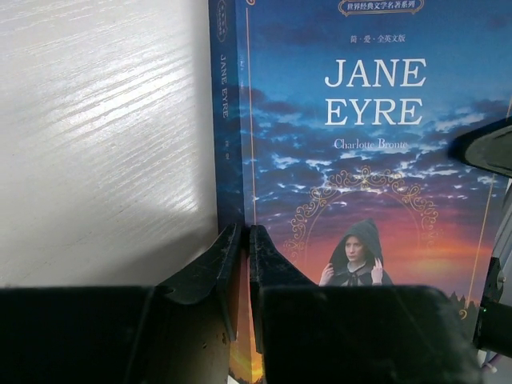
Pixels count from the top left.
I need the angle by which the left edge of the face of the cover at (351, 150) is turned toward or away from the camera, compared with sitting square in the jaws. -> Toward by 7°
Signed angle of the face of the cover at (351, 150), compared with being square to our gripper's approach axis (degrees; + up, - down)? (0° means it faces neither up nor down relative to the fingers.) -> 32
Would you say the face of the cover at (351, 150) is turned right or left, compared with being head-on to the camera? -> Right
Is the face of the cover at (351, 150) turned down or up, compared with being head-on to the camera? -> Down
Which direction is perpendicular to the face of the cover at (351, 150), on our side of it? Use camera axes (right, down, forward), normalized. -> [0.12, 0.31, -0.94]
